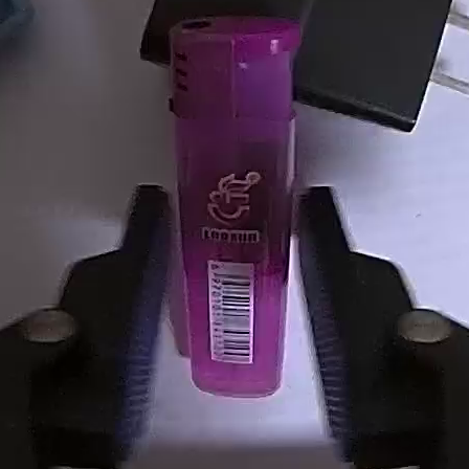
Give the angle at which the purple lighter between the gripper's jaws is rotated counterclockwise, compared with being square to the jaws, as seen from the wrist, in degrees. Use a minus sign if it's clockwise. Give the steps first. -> Ends: lower (229,398); upper (238,16)
Axis, upper to lower (right, down, forward): (-0.02, 0.84, 0.55)
Fingers: (-0.01, -0.54, 0.84)
Result: -1
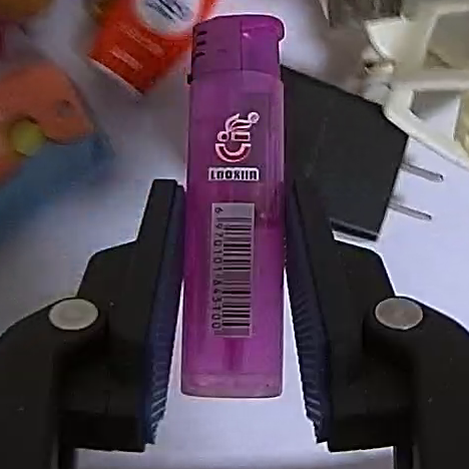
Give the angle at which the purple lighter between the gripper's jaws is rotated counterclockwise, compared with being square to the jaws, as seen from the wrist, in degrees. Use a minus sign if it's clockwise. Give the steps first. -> Ends: upper (232,15); lower (231,397)
Axis, lower to upper (right, down, forward): (0.00, -1.00, 0.07)
Fingers: (-0.01, -0.55, 0.84)
Result: 0
